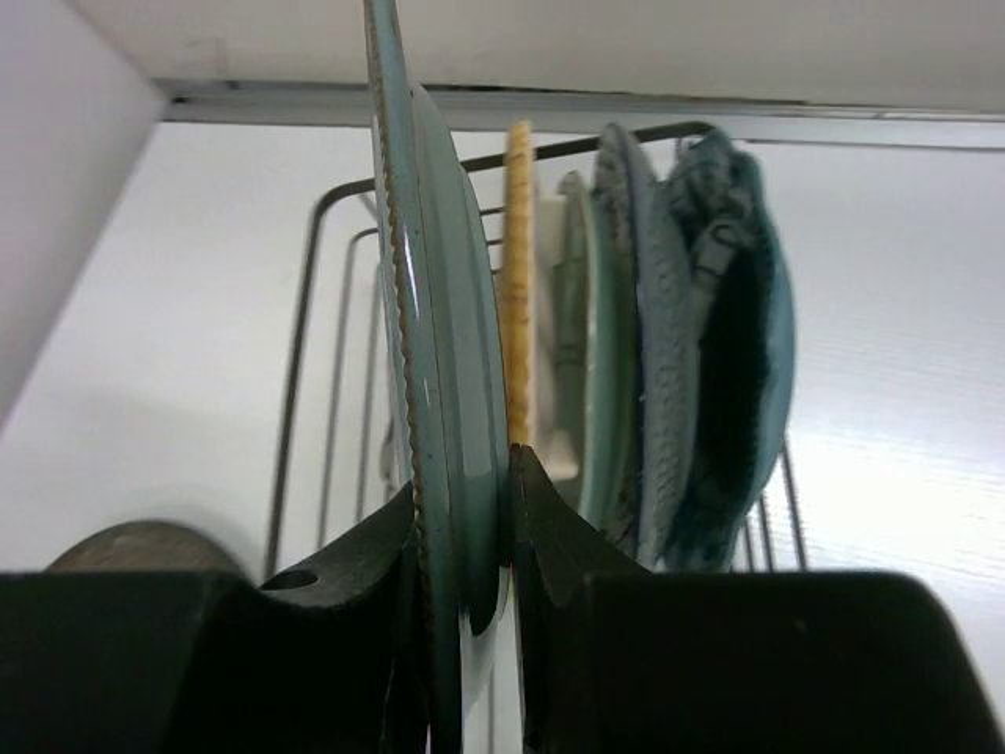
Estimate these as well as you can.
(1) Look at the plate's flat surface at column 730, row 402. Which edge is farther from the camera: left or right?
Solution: Left.
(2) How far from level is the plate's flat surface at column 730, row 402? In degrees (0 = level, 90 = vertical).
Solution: 63°.
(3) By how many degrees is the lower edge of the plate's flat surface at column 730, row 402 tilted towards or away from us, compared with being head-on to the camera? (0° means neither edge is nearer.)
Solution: 0°.
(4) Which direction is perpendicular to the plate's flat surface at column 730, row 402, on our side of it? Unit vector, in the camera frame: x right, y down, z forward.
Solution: [-0.98, -0.01, -0.21]
